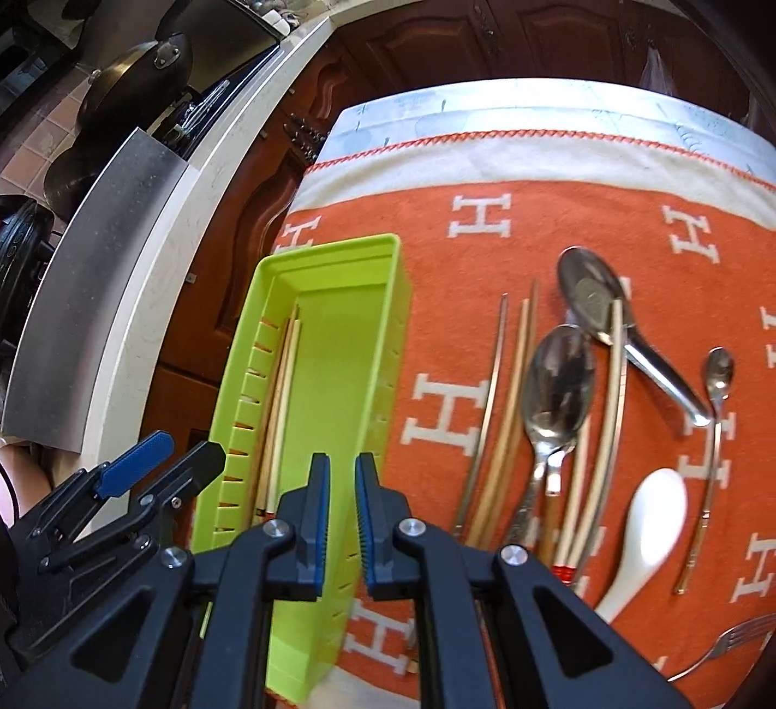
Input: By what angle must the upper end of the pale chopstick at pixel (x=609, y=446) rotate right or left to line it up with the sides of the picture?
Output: turn it left by 10 degrees
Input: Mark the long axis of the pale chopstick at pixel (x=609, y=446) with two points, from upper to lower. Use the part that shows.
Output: (x=617, y=299) and (x=567, y=587)
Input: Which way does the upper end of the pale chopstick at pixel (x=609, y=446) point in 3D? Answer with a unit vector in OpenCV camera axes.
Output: (0.22, -0.95, 0.22)
